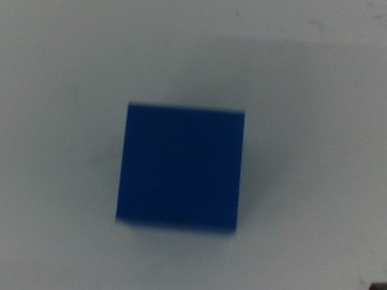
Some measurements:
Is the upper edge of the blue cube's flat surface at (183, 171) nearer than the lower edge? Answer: no
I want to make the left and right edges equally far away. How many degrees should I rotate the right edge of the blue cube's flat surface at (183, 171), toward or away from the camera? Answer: turn it 1 degree away from the camera
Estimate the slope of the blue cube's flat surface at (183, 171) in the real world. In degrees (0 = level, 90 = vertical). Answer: 2 degrees
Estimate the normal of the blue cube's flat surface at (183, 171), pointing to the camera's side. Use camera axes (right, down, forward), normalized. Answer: x=0.01, y=-0.23, z=-0.97
